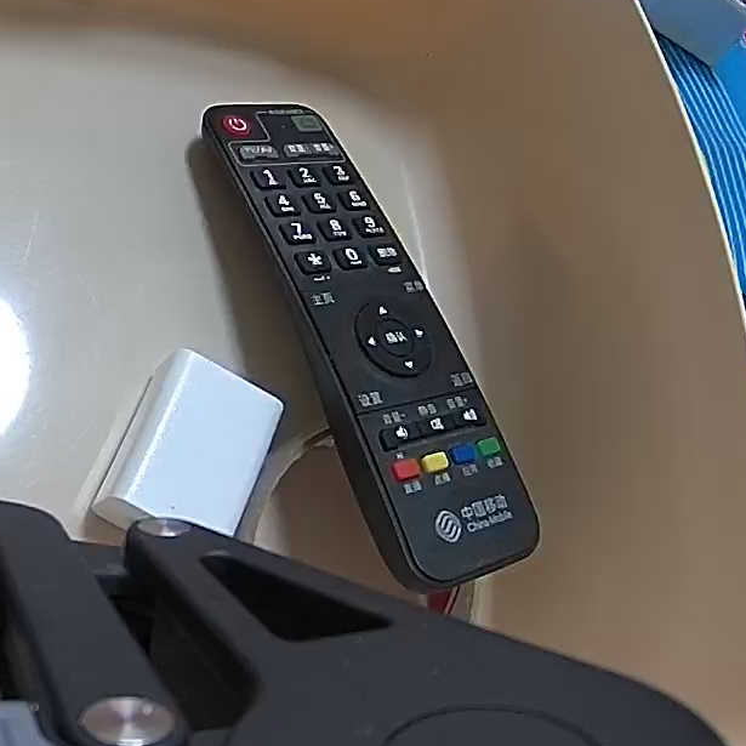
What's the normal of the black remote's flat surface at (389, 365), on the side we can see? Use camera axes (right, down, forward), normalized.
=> (0.43, -0.53, -0.73)
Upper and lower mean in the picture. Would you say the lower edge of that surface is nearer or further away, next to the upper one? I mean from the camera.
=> nearer
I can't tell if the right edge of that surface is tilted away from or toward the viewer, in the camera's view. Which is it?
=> away
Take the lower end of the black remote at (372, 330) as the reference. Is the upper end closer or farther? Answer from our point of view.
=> farther
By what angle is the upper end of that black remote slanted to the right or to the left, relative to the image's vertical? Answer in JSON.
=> {"direction": "left", "degrees": 24}
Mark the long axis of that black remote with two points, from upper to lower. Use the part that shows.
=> (246, 86) and (472, 584)
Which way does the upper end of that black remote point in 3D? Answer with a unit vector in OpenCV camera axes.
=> (-0.39, -0.84, 0.37)
